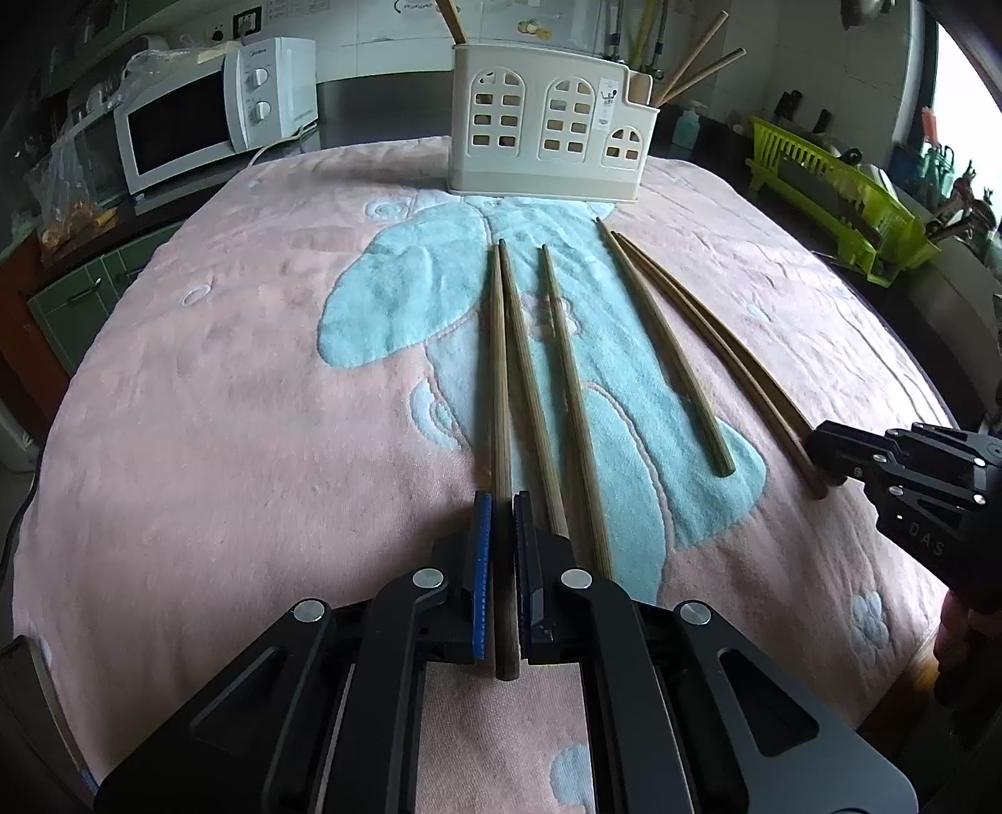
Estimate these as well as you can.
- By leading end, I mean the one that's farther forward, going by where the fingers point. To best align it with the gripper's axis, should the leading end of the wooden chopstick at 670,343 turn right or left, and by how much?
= turn it right by 6°
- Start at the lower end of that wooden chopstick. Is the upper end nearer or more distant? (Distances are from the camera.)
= more distant
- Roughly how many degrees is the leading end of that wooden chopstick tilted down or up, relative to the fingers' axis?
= up by 37°
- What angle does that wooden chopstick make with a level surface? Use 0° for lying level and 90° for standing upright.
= 0°
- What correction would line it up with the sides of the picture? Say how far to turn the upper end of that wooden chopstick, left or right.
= turn it right by 27°
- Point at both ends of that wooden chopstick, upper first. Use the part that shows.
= 596,218 and 729,475
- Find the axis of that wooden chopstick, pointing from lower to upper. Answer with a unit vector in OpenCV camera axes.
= [-0.08, -0.79, 0.61]
